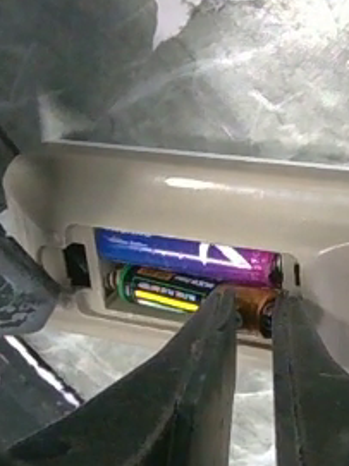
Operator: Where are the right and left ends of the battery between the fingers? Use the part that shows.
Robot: [282, 272] and [93, 241]
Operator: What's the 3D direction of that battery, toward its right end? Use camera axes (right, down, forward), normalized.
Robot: [0.88, 0.14, -0.46]
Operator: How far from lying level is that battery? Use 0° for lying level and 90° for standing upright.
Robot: 0°
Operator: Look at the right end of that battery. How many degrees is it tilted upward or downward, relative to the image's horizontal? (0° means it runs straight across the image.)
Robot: 9° down
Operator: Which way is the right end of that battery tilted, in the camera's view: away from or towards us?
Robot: towards
